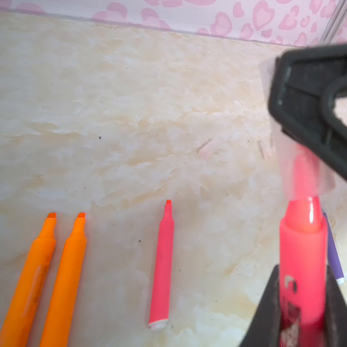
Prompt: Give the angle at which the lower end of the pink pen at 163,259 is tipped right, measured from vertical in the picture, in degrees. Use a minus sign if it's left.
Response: -5

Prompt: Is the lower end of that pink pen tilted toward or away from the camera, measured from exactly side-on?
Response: toward

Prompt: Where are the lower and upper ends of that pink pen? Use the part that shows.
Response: 158,329 and 169,199

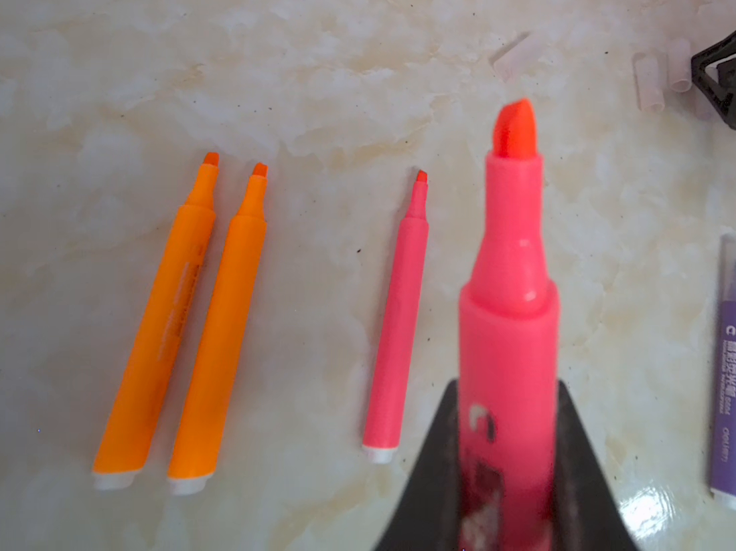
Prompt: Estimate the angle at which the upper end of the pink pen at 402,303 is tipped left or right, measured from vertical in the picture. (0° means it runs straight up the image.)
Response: 9° right

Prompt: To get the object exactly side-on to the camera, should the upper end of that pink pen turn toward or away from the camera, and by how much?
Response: turn it 5° toward the camera

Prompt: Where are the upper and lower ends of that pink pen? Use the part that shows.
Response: 423,171 and 377,463

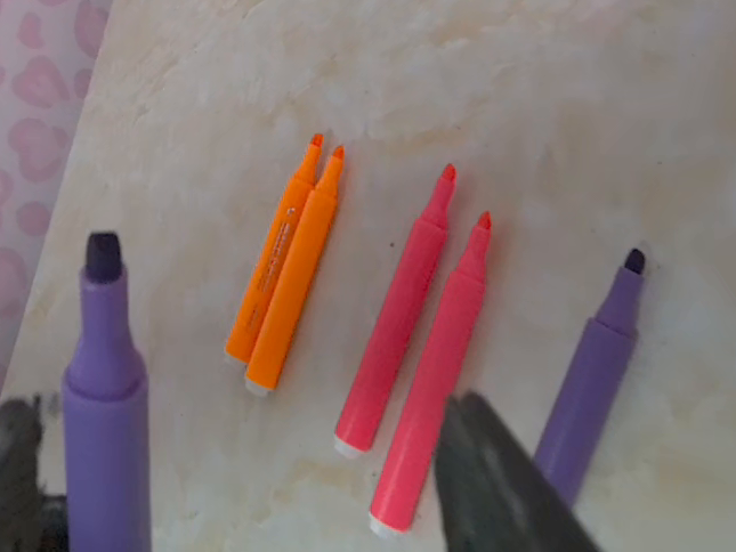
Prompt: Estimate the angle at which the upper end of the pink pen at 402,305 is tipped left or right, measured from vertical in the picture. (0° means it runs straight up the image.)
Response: 20° right

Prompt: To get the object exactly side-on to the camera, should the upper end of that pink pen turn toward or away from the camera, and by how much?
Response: turn it 7° away from the camera

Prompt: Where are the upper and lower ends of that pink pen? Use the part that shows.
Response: 454,166 and 346,456

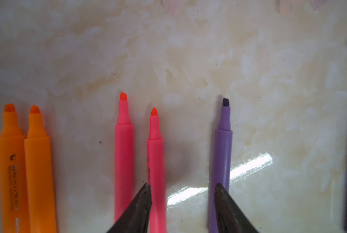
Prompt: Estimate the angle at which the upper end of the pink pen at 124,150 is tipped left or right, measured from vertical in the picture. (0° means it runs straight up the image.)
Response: 0°

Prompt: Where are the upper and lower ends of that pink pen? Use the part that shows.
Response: 124,92 and 123,219

